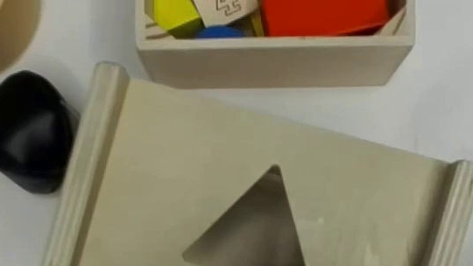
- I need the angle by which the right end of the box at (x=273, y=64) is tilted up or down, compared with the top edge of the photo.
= Up by 1°.
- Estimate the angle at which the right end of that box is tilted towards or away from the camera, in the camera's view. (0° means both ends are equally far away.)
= Away from the camera by 4°.
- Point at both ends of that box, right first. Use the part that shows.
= (x=413, y=62) and (x=137, y=67)
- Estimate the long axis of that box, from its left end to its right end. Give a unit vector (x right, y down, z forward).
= (1.00, -0.02, 0.01)
